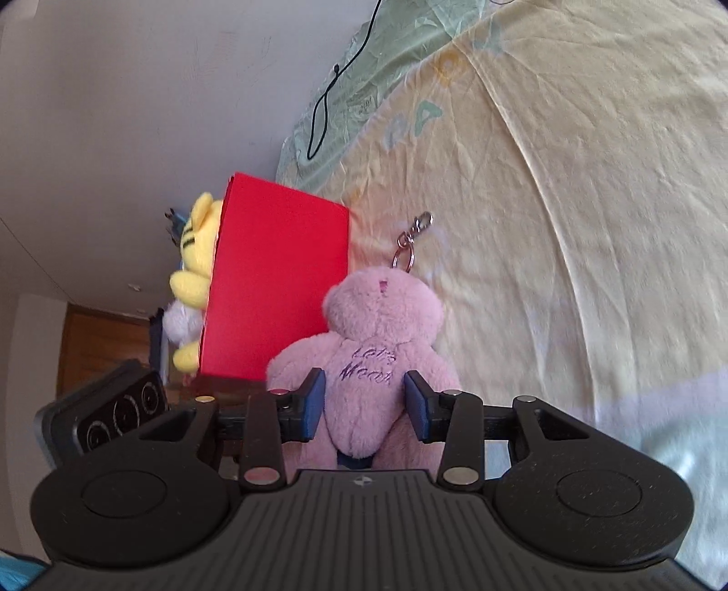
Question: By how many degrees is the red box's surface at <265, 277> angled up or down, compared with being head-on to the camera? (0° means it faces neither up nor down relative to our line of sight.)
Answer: 20 degrees up

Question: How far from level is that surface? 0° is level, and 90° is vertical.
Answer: 89 degrees

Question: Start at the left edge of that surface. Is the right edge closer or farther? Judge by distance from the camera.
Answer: Farther

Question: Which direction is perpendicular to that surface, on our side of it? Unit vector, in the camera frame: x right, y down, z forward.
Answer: x=0.54, y=-0.28, z=-0.79

